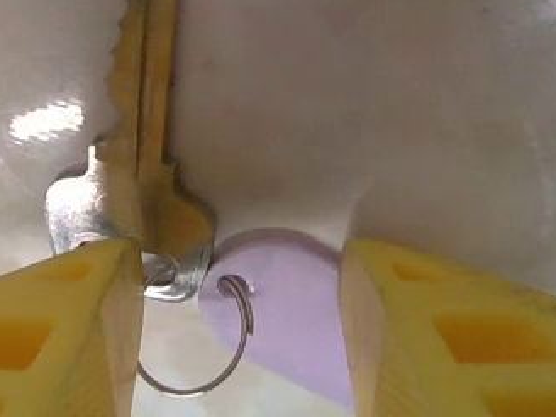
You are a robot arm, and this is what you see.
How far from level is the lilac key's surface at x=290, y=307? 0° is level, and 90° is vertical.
1 degree
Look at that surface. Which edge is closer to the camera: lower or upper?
The upper edge
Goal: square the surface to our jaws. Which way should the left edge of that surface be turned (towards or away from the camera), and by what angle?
Turn it towards the camera by 8 degrees
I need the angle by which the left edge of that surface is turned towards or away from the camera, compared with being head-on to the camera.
Away from the camera by 6 degrees
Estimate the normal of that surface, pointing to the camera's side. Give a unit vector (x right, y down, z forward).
[-0.08, 0.63, -0.77]
